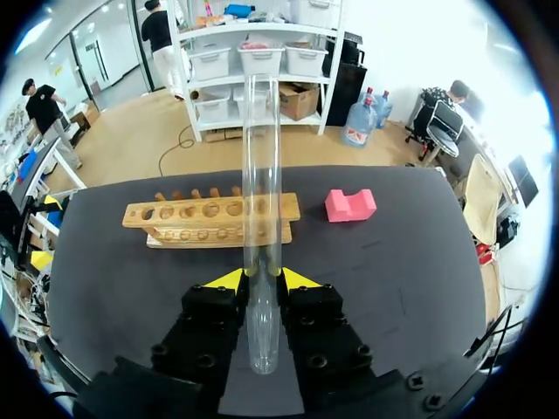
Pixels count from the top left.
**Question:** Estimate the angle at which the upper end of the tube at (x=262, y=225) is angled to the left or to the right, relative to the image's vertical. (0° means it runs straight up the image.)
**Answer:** 0 degrees

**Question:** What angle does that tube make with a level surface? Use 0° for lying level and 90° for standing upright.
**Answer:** 28 degrees

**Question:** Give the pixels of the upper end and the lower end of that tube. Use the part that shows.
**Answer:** (x=264, y=74) and (x=263, y=374)

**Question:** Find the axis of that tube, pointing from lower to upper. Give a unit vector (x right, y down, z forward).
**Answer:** (0.00, -1.00, 0.05)

